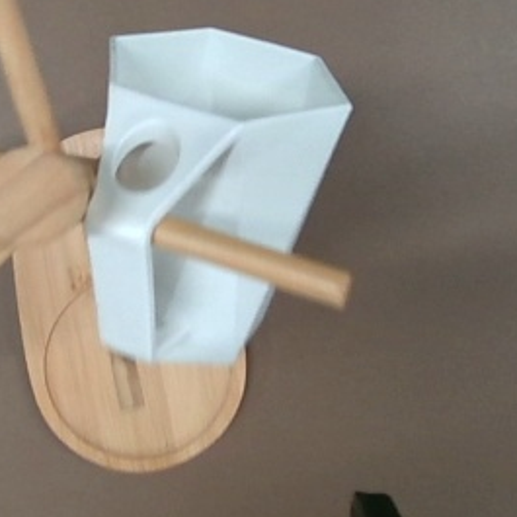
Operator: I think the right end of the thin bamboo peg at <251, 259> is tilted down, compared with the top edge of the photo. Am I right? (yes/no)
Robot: Yes
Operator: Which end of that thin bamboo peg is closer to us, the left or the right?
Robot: The right end
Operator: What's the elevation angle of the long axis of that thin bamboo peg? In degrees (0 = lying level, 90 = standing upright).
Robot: 22°
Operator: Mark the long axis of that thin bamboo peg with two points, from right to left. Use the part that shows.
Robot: <349, 293> and <155, 227>
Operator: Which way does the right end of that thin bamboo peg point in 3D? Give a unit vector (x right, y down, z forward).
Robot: (0.92, 0.31, -0.23)
